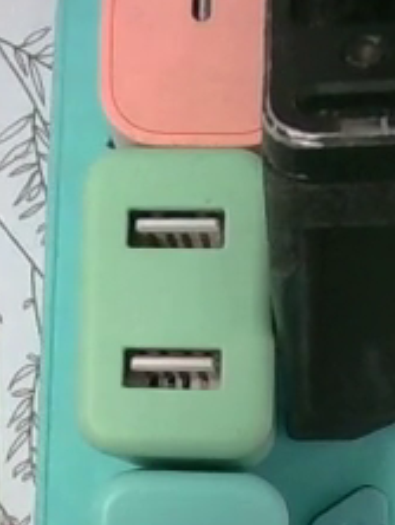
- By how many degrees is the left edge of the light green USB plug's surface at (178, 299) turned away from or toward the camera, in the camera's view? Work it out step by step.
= Normal (right, down, forward): [-0.03, -0.32, -0.95]
Result: away from the camera by 3 deg
